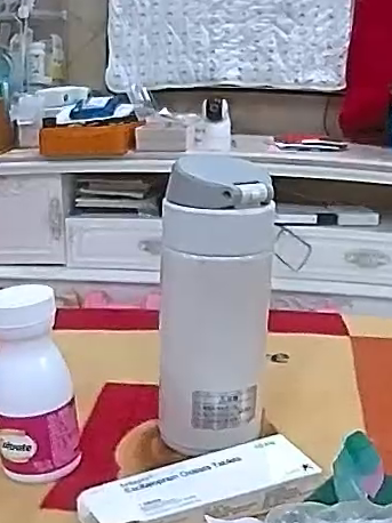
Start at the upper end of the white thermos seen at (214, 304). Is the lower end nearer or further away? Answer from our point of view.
Further away

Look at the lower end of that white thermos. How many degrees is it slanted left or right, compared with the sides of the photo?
4° left

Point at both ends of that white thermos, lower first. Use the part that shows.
(203, 457) and (227, 153)

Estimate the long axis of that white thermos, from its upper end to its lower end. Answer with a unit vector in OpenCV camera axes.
[-0.06, 0.96, 0.27]

